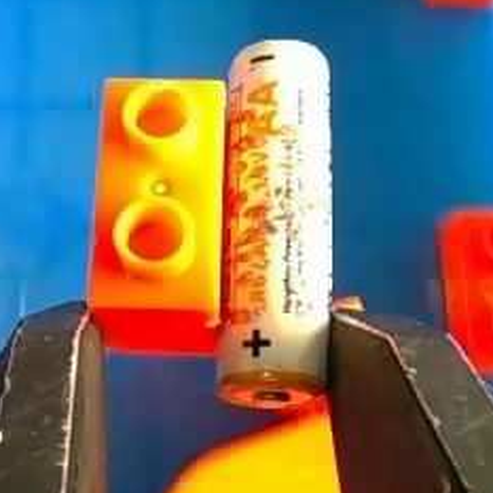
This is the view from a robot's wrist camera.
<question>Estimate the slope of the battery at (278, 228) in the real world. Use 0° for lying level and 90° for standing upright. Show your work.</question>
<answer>Ends: lower (268, 408); upper (287, 41)
Axis, upper to lower (right, down, forward): [-0.05, 0.93, -0.37]
Up: [0.15, -0.32, -0.94]
Result: 2 degrees</answer>
